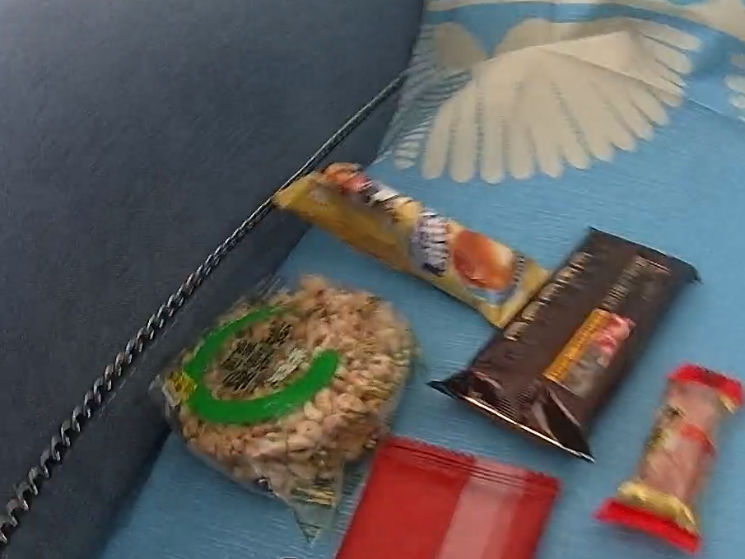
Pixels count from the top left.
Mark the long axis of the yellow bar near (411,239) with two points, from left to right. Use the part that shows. (289,176) and (531,307)
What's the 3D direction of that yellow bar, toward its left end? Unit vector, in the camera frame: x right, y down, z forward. (-0.80, -0.47, 0.37)
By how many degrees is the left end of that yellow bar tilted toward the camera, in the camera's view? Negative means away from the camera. -21
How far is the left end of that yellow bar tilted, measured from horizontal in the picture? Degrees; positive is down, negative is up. -28
